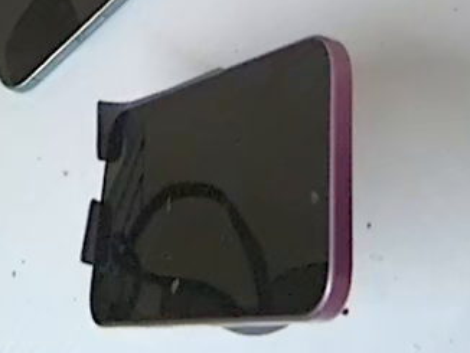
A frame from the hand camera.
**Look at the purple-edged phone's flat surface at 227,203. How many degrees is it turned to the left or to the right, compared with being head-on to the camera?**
56 degrees to the left.

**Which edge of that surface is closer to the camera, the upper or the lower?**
The lower edge.

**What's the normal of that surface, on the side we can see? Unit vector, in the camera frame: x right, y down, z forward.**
[-0.83, -0.11, -0.55]

